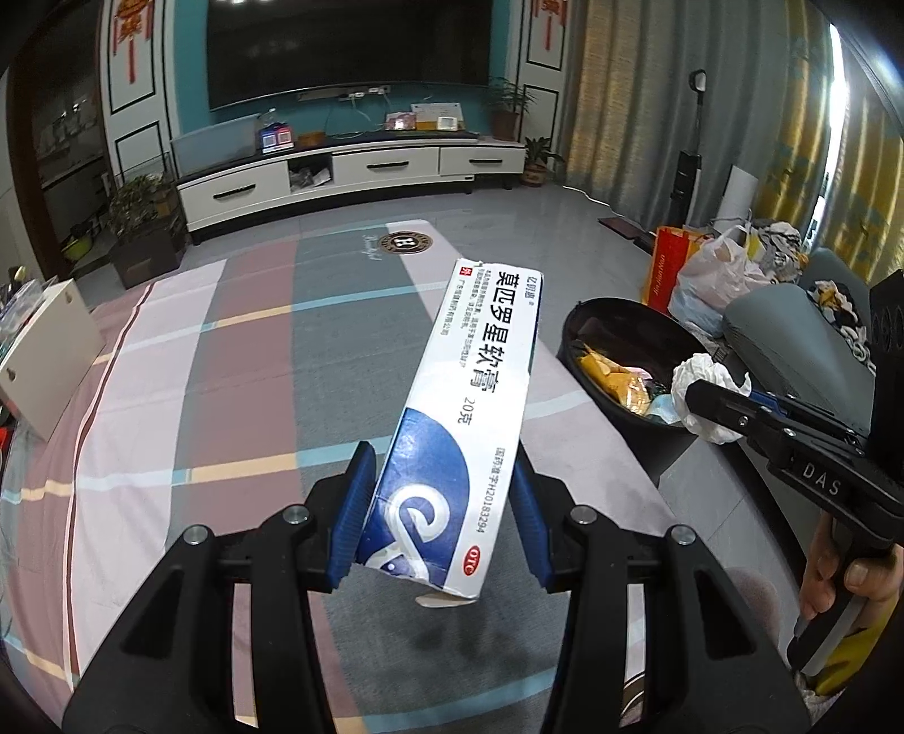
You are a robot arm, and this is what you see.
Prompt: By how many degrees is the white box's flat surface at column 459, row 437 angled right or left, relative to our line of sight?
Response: 1 degree left

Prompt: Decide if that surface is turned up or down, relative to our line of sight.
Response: up

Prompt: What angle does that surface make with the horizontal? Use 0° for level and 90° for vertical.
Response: 16 degrees

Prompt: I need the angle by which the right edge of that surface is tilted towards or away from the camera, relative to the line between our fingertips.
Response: 5 degrees towards the camera

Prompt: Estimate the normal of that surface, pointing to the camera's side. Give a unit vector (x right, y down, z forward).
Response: x=-0.04, y=-0.51, z=-0.86

